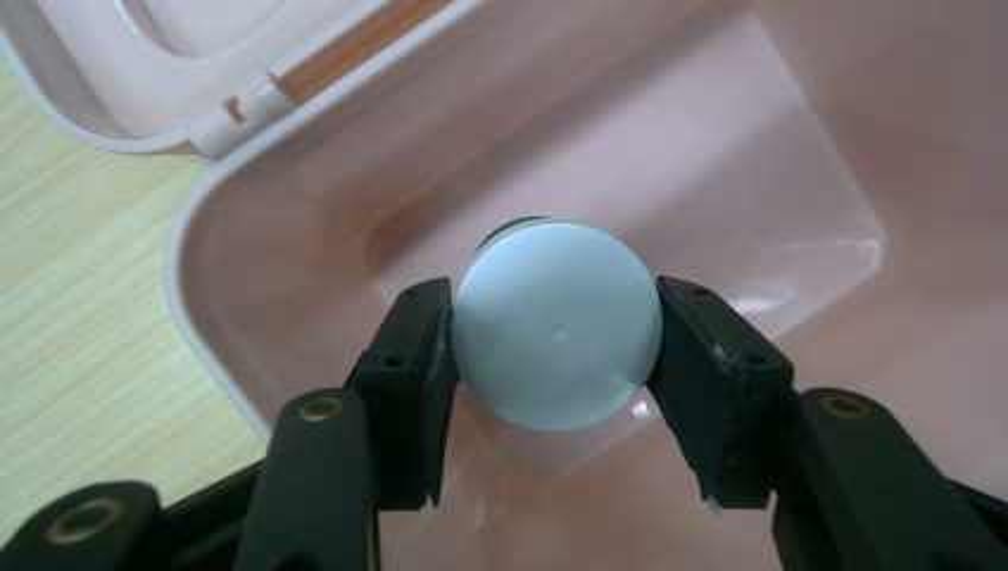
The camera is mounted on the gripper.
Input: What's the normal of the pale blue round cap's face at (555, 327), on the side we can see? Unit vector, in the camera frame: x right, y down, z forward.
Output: (0.03, 0.14, -0.99)
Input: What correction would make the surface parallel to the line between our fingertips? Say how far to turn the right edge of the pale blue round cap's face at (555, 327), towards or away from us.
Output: Turn it towards us by 2 degrees.
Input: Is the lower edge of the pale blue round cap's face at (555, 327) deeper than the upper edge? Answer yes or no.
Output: Yes.
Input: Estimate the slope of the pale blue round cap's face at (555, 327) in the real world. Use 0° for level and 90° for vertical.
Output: 2 degrees.
